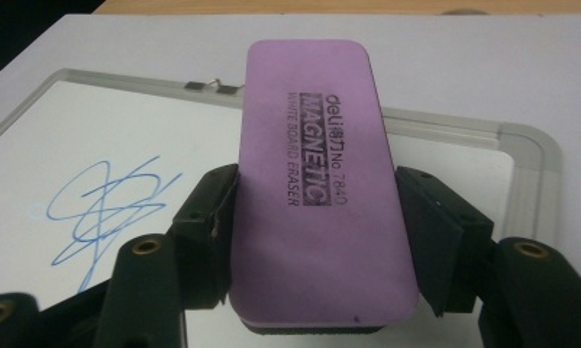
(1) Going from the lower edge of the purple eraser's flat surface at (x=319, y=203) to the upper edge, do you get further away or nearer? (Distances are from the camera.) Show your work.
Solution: Normal (right, down, forward): [-0.01, -0.47, -0.88]
Result: Further away
